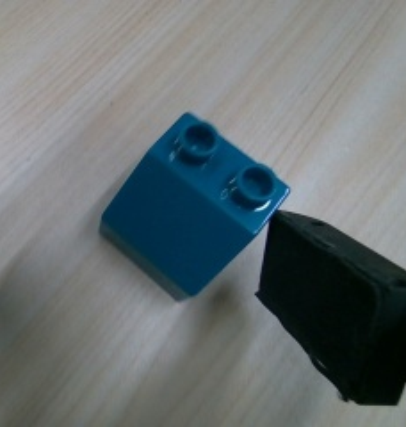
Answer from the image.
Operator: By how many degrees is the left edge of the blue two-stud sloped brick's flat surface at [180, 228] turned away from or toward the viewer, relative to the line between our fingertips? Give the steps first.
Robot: Normal (right, down, forward): x=-0.22, y=0.28, z=-0.94
Line between the fingertips: x=0.96, y=0.00, z=0.28
Result: Away from the viewer by 28°
